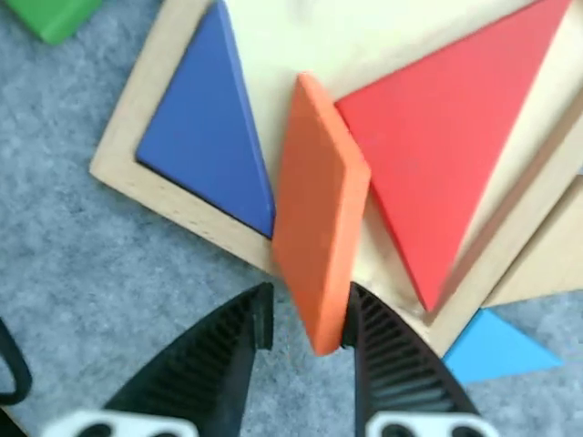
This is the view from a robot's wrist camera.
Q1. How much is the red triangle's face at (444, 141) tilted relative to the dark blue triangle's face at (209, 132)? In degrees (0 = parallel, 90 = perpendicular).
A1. 1 deg.

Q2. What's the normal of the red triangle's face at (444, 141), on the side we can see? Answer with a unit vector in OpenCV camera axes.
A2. x=-0.03, y=0.22, z=-0.98

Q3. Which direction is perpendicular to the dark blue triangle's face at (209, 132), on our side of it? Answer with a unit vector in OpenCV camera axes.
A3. x=-0.01, y=0.22, z=-0.98

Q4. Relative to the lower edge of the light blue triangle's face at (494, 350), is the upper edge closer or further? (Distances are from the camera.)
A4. Closer.

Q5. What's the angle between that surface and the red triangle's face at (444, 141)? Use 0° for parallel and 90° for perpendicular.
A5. 0 deg.

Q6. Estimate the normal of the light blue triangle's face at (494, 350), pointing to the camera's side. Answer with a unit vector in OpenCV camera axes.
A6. x=-0.02, y=0.22, z=-0.97

